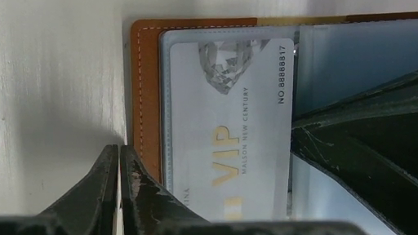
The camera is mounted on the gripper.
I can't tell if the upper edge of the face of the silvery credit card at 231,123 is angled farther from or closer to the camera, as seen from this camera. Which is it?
Closer.
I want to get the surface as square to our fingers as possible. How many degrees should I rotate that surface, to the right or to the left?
Turn it 11 degrees left.
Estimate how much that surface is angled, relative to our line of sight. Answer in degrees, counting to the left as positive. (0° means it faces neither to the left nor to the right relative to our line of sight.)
-26
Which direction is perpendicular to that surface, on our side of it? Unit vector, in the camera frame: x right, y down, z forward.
x=0.38, y=0.17, z=-0.91
